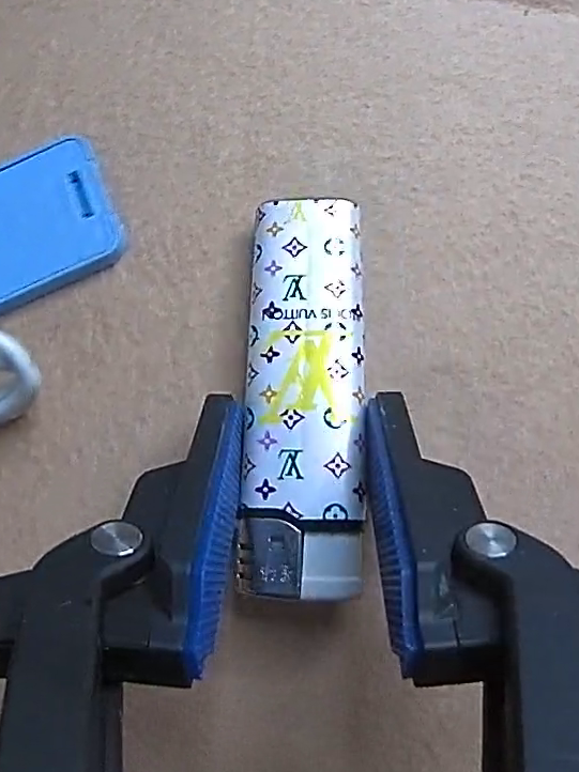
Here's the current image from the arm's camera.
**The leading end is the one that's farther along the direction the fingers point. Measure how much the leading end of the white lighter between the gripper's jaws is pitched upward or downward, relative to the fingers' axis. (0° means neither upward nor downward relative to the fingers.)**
upward by 43°

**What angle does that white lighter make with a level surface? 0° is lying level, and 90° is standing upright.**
7°

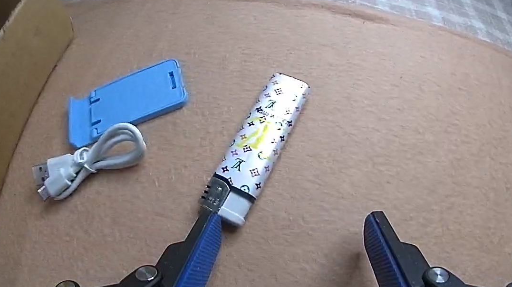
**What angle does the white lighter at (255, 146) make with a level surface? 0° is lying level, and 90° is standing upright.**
0°

